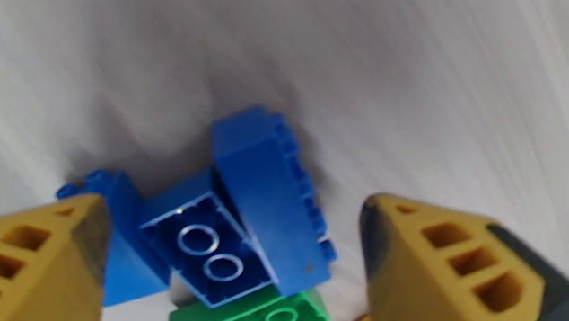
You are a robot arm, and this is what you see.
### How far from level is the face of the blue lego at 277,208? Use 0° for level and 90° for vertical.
2°

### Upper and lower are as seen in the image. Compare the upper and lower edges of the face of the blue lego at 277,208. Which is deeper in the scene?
Lower

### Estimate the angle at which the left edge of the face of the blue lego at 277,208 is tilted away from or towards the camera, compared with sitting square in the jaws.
Towards by 4°

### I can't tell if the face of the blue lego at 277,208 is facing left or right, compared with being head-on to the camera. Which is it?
Right

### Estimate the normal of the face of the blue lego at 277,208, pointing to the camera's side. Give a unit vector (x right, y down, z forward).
(0.22, 0.39, -0.90)

